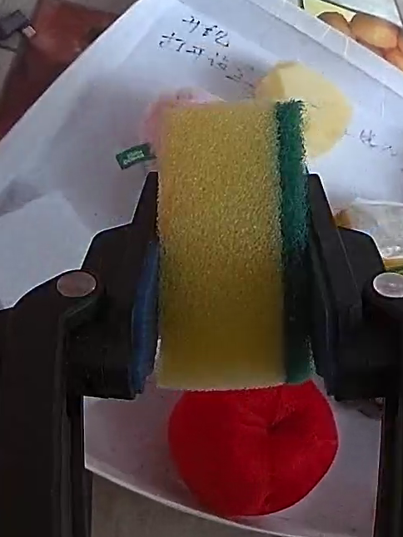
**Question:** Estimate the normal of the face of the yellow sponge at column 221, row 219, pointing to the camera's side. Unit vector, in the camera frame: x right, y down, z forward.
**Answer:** x=-0.07, y=-0.04, z=-1.00

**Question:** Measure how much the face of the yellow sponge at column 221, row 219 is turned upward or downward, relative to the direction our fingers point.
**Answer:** upward by 40 deg

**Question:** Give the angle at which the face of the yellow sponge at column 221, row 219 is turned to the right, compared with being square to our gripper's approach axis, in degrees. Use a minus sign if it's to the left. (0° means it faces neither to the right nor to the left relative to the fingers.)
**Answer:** -2

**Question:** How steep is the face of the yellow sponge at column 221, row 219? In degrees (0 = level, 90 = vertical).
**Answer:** 30 deg

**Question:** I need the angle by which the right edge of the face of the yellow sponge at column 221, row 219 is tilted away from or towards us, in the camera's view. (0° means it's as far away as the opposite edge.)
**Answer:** towards us by 2 deg

